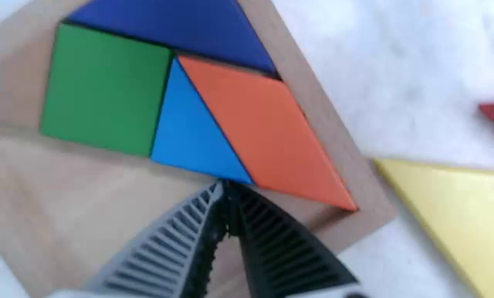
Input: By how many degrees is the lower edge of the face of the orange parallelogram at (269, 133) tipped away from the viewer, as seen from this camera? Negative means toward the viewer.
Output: 7
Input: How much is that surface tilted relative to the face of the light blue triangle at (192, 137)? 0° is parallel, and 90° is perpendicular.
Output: 1 degree
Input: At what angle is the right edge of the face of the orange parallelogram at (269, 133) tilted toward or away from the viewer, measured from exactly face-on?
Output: Away by 5 degrees
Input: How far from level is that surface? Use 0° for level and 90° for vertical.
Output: 1 degree
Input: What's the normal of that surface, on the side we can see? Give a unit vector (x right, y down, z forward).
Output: (0.02, 0.16, -0.99)
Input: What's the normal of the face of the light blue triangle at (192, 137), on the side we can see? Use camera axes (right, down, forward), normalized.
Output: (0.00, 0.17, -0.99)
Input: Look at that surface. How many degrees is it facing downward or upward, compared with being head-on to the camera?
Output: Down by 8 degrees
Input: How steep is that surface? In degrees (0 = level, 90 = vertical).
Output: 2 degrees
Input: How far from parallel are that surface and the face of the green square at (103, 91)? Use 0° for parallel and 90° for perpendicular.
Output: 1 degree
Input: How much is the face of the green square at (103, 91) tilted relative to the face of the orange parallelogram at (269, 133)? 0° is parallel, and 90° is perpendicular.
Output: 1 degree
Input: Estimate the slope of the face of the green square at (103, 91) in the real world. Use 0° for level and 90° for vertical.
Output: 2 degrees
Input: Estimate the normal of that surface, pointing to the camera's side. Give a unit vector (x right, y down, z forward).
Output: (0.01, 0.17, -0.99)
